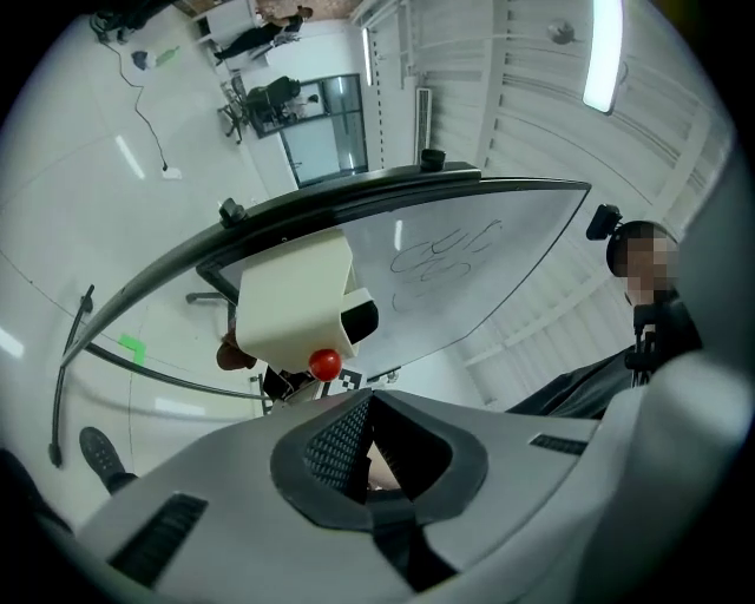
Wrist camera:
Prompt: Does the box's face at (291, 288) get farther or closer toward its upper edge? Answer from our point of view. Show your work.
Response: Normal (right, down, forward): (0.00, -0.45, -0.89)
Result: Farther.

